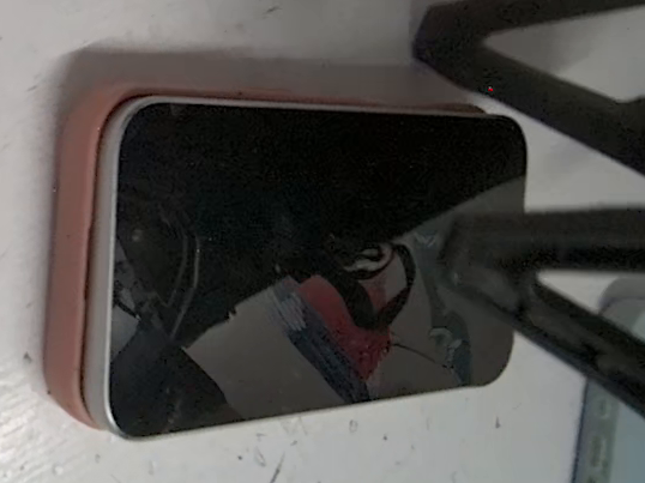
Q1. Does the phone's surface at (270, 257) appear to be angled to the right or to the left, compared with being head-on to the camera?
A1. right

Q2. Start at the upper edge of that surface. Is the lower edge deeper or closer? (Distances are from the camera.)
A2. deeper

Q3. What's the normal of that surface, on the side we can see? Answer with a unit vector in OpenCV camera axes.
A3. [0.78, 0.14, -0.61]

